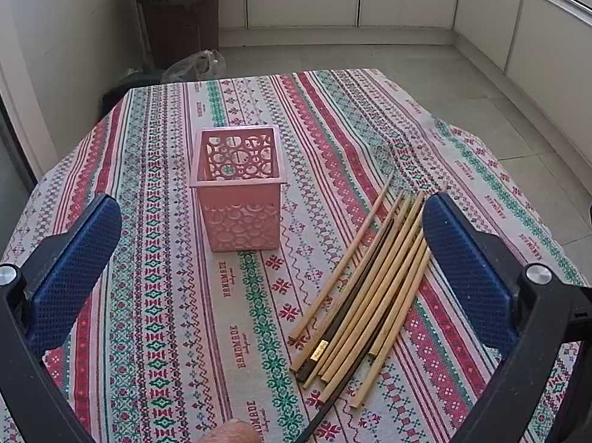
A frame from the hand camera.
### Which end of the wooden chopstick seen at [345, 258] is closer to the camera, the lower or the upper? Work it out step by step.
Ends: lower [291, 340]; upper [394, 172]
Axis, upper to lower (right, down, forward): [-0.51, 0.67, -0.55]
Result: The lower end

